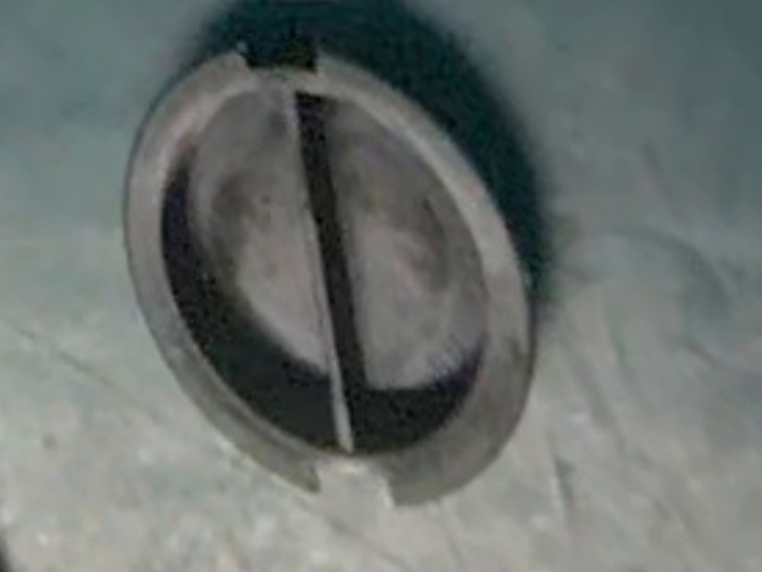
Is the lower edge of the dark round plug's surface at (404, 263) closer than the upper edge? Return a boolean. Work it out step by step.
Normal (right, down, forward): x=-0.21, y=0.31, z=-0.93
Result: false

